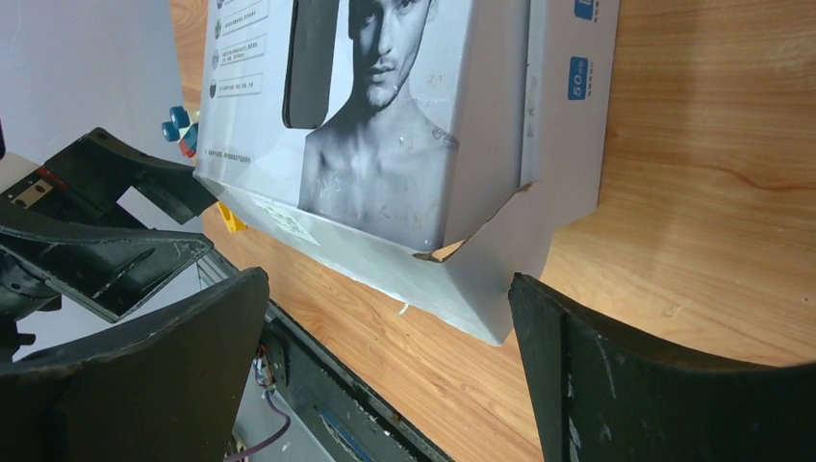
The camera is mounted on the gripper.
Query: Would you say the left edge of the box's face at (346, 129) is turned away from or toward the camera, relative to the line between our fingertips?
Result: away from the camera
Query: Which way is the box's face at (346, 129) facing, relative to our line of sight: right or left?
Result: left
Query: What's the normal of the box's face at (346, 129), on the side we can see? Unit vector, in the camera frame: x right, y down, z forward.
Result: (-0.72, -0.01, -0.70)
